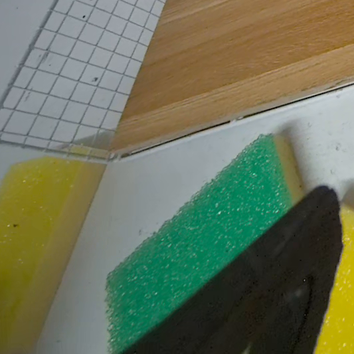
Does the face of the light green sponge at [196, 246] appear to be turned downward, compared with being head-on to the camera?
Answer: nope
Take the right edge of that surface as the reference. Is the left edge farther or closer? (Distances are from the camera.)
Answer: farther
